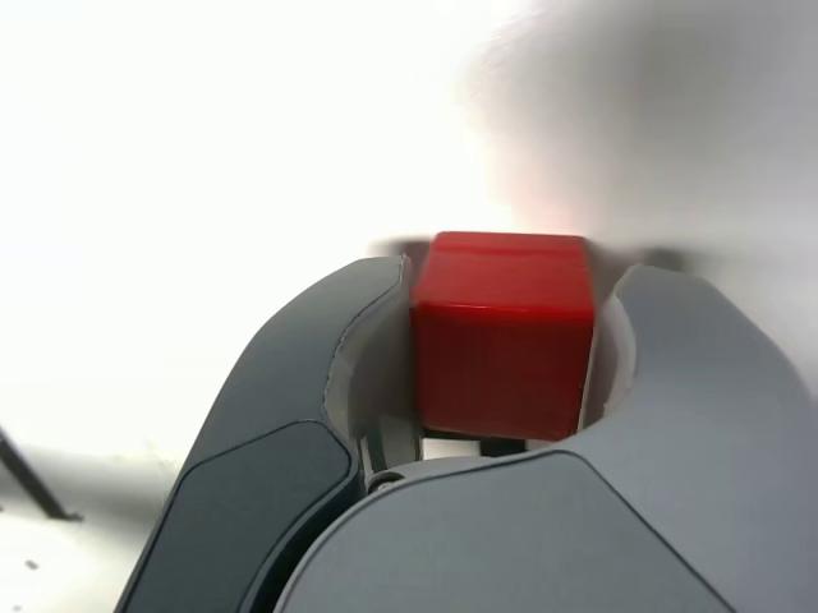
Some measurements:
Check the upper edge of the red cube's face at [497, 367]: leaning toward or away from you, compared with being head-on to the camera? toward
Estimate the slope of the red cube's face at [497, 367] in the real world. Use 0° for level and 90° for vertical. 3 deg
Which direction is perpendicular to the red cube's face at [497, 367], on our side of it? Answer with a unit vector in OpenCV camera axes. [-0.20, 0.49, -0.85]
